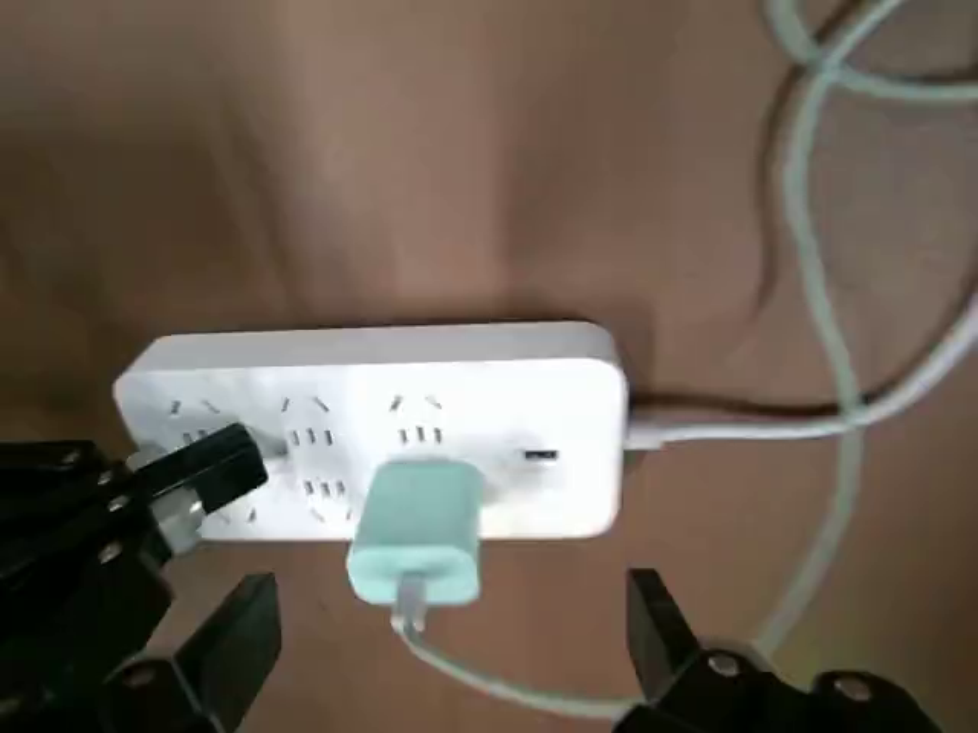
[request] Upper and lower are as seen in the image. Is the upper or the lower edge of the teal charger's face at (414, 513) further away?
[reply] upper
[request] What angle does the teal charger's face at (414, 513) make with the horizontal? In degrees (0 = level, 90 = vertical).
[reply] 88 deg
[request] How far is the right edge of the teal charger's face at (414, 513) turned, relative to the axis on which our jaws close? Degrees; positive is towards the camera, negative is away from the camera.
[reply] 1
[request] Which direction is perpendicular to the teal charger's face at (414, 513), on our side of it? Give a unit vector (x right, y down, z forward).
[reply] x=-0.03, y=-0.83, z=-0.55
